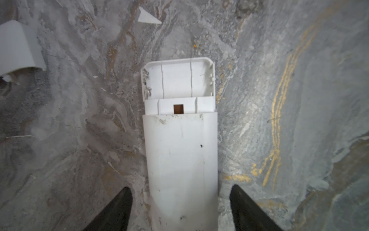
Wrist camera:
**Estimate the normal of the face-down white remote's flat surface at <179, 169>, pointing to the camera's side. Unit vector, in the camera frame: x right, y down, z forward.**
x=-0.06, y=0.11, z=-0.99

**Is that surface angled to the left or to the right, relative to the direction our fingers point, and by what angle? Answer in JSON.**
{"direction": "left", "degrees": 6}

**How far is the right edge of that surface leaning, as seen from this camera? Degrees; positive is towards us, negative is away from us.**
6

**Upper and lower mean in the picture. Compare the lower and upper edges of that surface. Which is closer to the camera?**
upper

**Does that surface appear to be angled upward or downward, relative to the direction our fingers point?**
up

